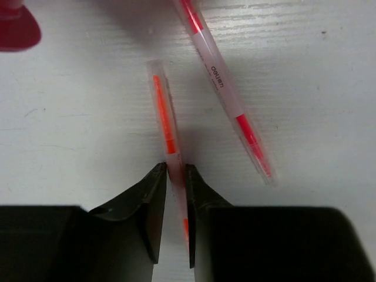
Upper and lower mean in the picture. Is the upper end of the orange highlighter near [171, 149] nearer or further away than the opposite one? Nearer.
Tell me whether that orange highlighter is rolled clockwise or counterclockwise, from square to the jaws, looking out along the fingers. CCW.
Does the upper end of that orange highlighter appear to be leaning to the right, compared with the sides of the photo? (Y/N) N
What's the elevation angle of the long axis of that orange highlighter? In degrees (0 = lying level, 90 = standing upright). 1 degree.
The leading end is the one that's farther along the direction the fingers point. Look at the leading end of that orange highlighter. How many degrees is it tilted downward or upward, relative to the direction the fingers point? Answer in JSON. {"direction": "up", "degrees": 59}
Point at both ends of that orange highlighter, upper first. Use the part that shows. [154, 60] and [190, 240]
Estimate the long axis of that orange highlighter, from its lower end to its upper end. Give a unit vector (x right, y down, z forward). [-0.16, -0.93, -0.32]
